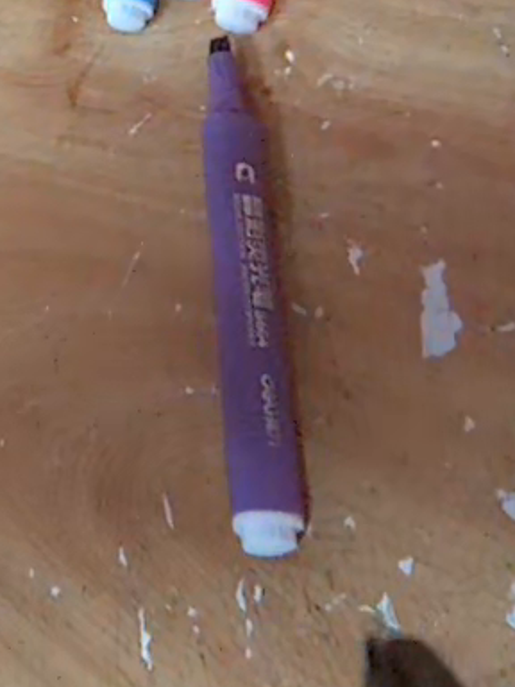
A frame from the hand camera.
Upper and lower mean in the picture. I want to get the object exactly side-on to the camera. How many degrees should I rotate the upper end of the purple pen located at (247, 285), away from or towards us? turn it towards us by 25°
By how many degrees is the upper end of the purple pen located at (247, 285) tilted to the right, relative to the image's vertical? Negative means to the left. -5
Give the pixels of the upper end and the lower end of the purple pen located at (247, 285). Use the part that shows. (225, 36) and (271, 557)
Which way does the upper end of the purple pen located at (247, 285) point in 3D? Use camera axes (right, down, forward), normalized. (-0.07, -0.93, 0.36)
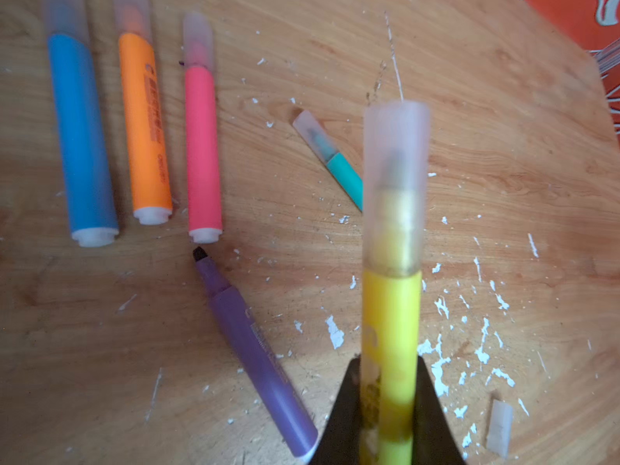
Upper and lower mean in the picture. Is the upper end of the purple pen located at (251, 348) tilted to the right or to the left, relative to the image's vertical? left
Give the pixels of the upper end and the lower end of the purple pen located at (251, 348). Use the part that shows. (195, 248) and (312, 457)
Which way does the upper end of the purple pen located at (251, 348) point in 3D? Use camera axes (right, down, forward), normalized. (-0.49, -0.87, 0.06)
